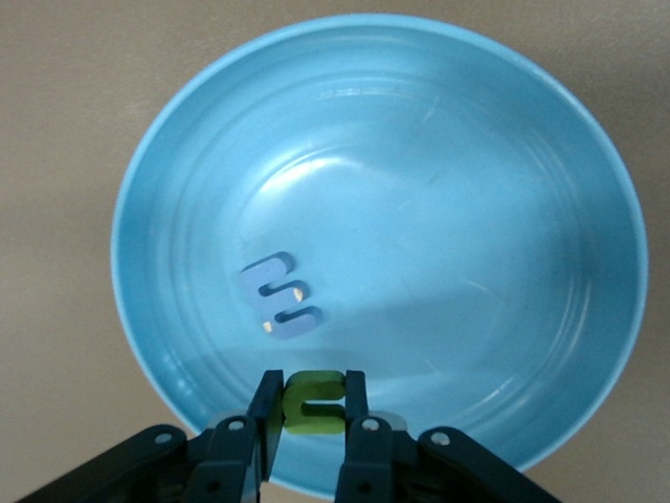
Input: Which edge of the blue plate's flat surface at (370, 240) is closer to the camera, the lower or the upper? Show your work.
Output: Normal (right, down, forward): [-0.14, 0.32, -0.94]
Result: The upper edge
